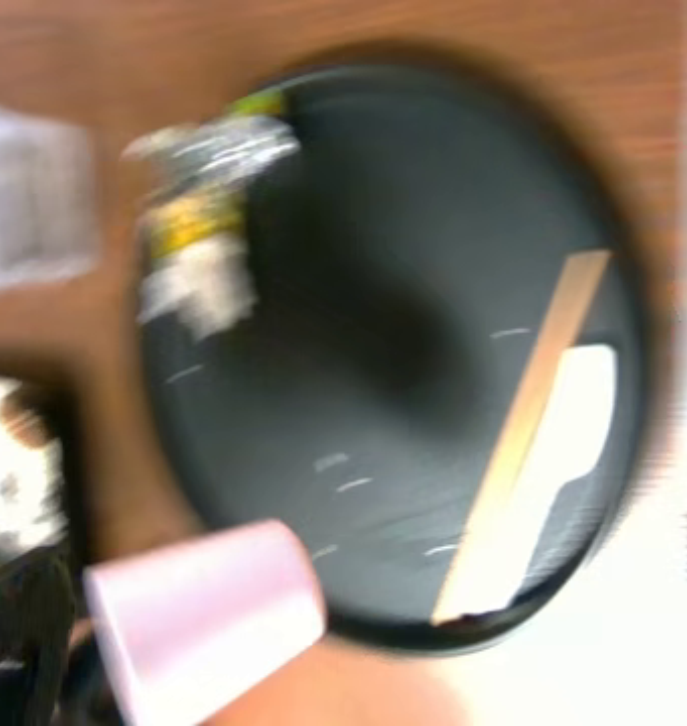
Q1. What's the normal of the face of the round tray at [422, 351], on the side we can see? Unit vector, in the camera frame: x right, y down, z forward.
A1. x=-0.56, y=0.17, z=-0.81

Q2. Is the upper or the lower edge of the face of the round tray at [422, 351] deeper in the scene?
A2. Lower

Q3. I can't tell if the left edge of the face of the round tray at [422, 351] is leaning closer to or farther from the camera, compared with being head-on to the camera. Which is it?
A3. Farther

